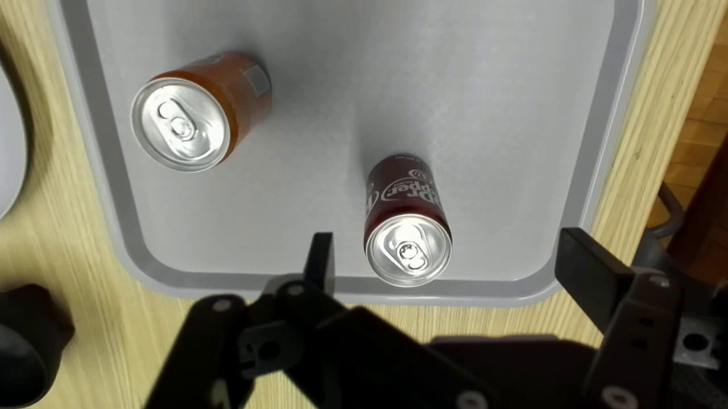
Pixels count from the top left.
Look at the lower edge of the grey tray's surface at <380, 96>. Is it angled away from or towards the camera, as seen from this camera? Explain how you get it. Normal (right, down, forward): (-0.03, 0.43, -0.90)
Result: away
